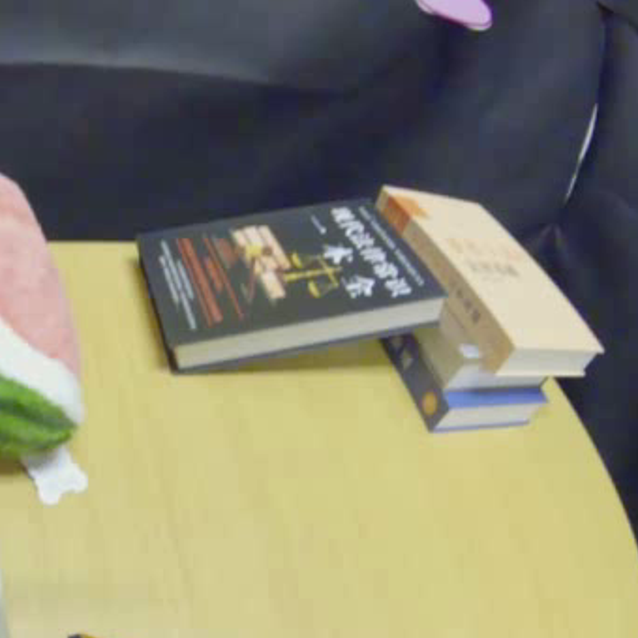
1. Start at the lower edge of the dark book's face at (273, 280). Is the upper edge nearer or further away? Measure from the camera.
further away
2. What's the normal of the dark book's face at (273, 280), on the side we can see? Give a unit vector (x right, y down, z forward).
[0.02, -0.65, -0.76]
